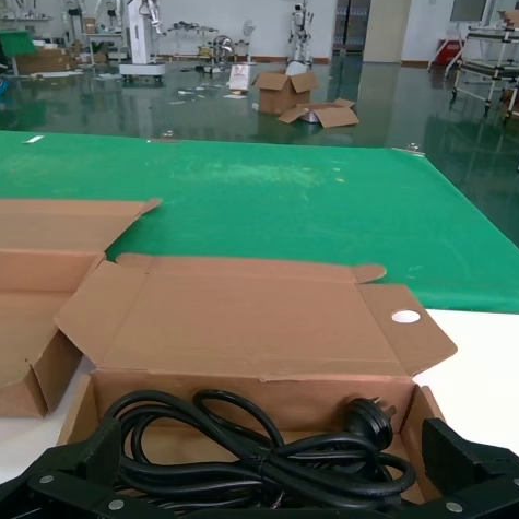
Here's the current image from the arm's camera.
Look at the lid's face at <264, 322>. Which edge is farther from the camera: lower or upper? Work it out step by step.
Normal (right, down, forward): (0.05, -0.92, -0.38)
Result: the upper edge
